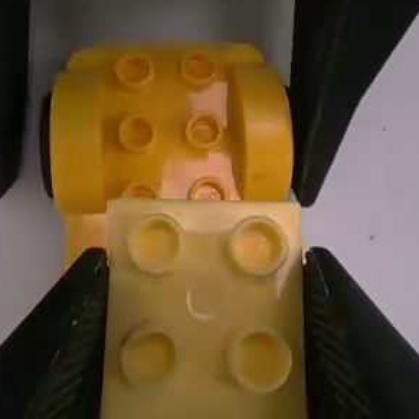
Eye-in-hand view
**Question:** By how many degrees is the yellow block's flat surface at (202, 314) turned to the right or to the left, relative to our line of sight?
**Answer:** right by 1 degree

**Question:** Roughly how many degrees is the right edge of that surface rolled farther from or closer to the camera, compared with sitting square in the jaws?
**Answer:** farther by 1 degree

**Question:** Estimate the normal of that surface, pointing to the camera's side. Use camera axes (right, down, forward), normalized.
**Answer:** (0.03, -0.17, -0.99)

